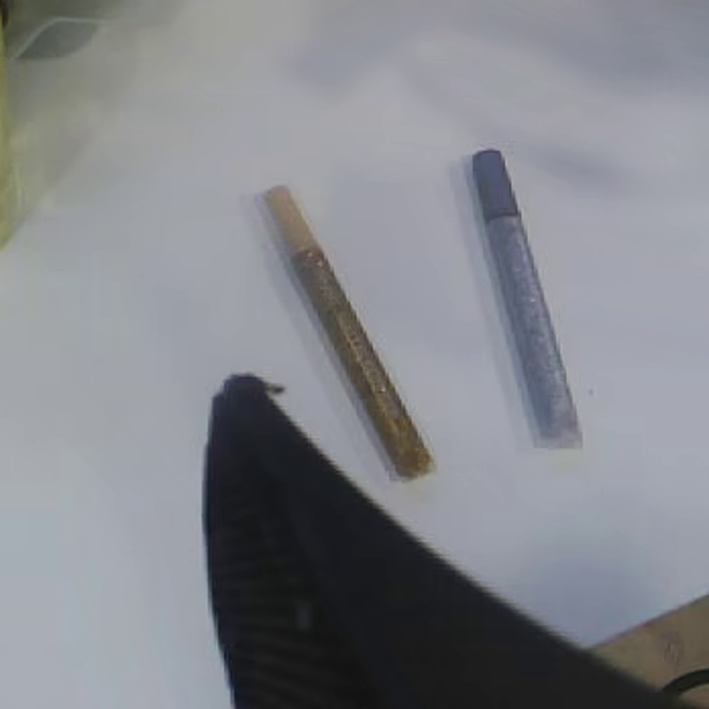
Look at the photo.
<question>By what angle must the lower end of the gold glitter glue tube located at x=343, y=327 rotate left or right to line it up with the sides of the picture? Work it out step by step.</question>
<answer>Ends: lower x=418, y=475; upper x=273, y=189
Result: Turn it left by 27°</answer>
